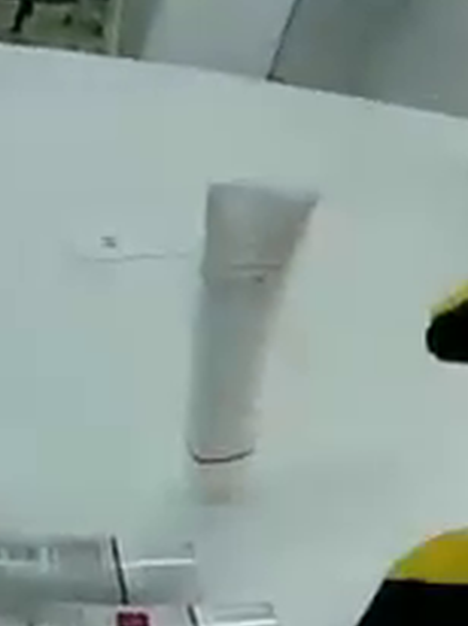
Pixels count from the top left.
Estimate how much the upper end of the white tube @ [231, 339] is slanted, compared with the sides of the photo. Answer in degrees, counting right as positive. 7
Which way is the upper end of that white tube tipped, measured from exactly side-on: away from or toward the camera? Toward the camera.
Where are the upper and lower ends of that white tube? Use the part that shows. [260, 179] and [220, 501]
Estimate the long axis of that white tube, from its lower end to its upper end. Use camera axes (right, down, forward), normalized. [0.15, -0.85, -0.51]
